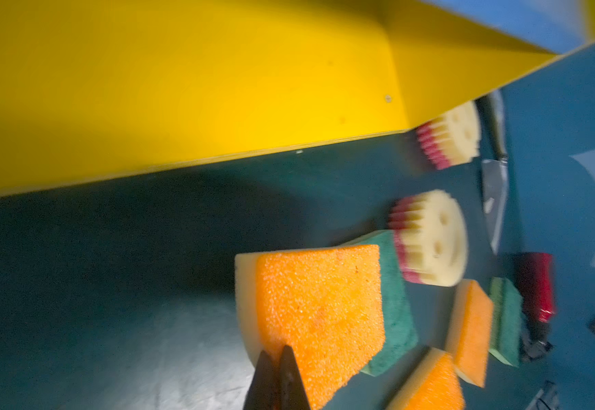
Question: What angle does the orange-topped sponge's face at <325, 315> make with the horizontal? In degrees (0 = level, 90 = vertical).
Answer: 8 degrees

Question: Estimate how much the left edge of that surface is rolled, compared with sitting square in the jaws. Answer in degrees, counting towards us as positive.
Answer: 36

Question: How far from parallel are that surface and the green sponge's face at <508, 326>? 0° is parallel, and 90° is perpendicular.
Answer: 10 degrees

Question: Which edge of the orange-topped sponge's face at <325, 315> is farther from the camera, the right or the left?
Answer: right

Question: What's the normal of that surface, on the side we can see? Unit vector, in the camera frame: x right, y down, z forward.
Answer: x=0.68, y=-0.17, z=-0.71

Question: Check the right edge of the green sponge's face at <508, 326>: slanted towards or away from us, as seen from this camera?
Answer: away

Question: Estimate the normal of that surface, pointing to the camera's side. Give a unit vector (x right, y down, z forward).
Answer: x=0.55, y=-0.15, z=-0.82

